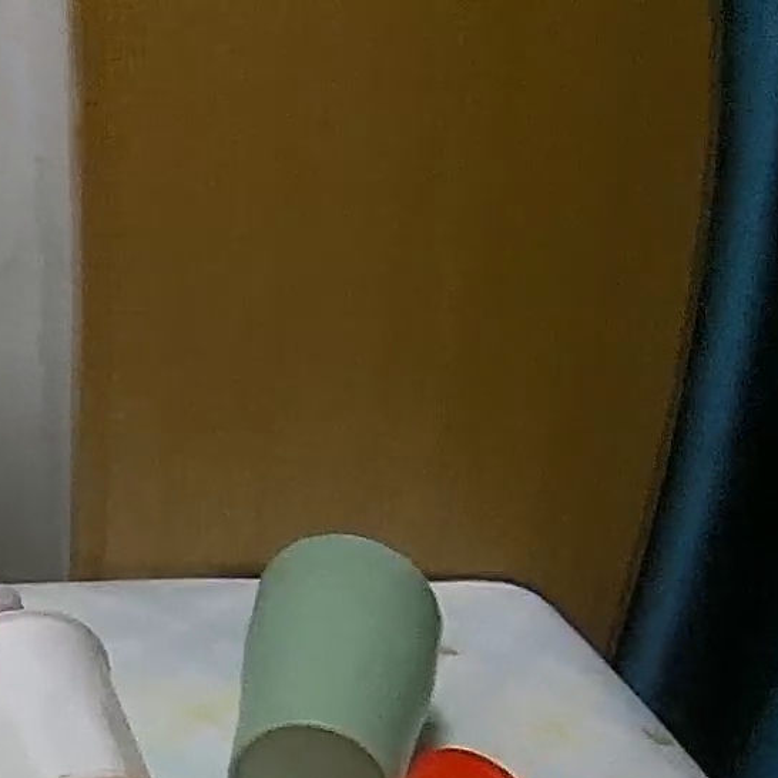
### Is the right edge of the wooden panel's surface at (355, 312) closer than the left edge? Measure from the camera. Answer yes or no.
No

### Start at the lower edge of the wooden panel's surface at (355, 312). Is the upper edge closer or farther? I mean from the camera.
Closer

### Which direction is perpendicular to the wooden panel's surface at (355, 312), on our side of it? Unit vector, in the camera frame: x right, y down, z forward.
x=0.31, y=0.23, z=-0.92

